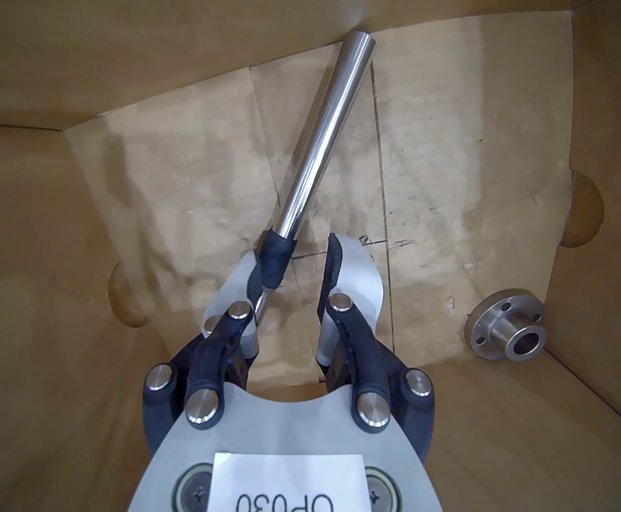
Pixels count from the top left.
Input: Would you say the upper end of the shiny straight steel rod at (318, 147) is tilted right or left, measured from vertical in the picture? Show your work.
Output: Ends: upper (364, 31); lower (283, 237)
Result: right
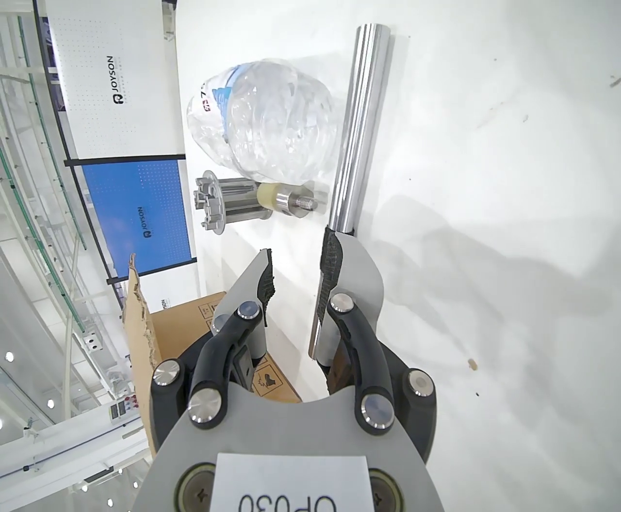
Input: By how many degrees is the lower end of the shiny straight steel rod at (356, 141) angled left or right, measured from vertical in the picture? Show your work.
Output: Ends: lower (341, 232); upper (374, 23)
Result: 9 degrees left
